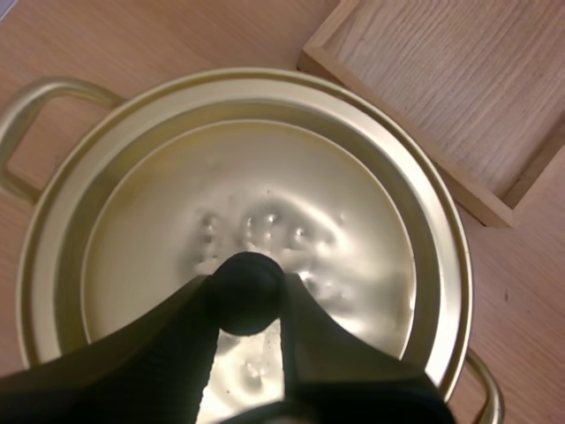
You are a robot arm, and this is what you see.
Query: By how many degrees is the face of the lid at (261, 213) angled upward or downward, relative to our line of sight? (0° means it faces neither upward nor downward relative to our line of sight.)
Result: down by 4 degrees
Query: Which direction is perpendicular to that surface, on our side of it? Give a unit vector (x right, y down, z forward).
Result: (0.03, 0.06, -1.00)
